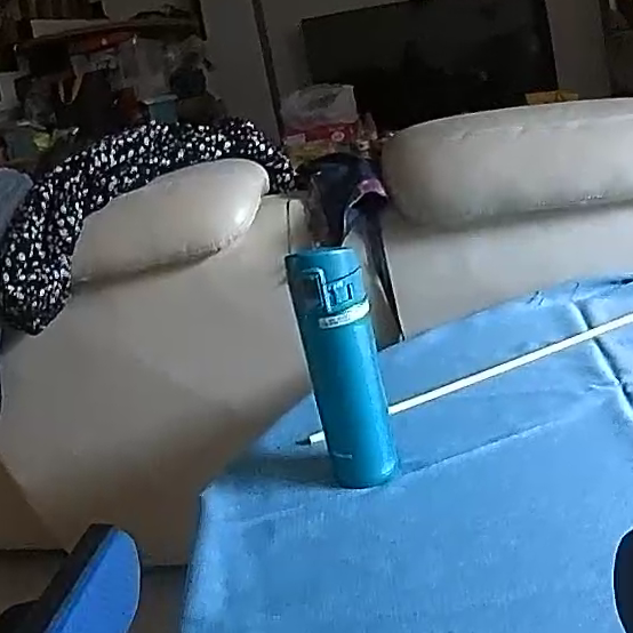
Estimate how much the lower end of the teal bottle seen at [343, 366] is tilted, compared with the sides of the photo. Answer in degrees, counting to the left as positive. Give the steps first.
Ends: lower [369, 487]; upper [317, 245]
Result: -12

